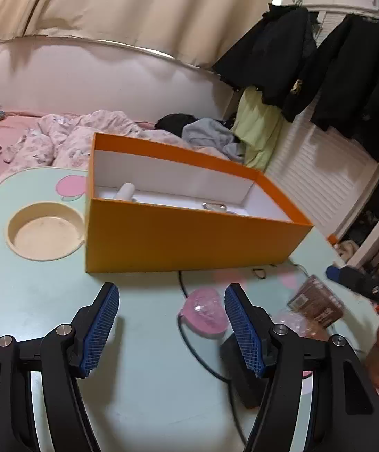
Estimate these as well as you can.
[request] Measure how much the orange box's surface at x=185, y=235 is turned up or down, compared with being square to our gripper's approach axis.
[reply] 32° down
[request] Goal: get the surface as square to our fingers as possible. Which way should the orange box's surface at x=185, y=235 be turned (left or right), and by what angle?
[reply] turn it 18° left
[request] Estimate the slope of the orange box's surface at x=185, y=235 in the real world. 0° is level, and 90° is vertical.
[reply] 87°
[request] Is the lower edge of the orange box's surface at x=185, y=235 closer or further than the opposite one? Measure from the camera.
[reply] further
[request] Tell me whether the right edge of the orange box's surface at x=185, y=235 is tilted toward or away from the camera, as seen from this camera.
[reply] away from the camera
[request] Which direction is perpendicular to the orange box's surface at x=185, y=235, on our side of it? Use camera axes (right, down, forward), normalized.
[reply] x=0.33, y=0.68, z=-0.65
